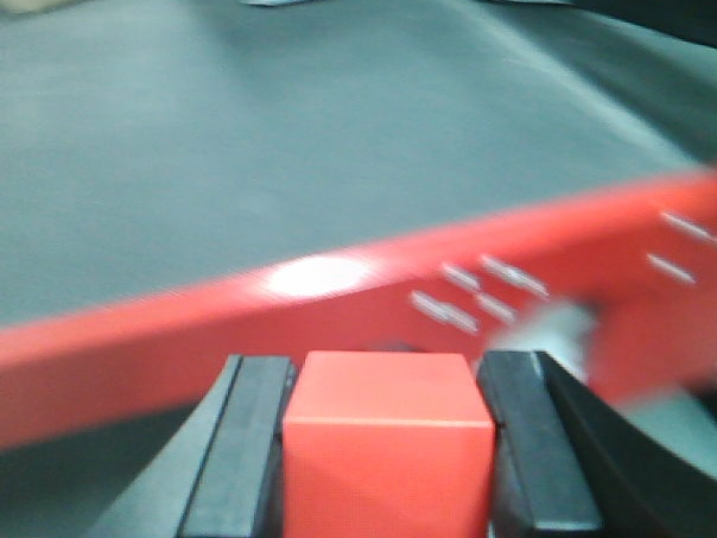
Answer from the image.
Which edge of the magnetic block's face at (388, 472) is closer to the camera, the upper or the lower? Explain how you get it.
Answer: Normal (right, down, forward): [-0.04, 0.27, -0.96]
Result: the upper edge
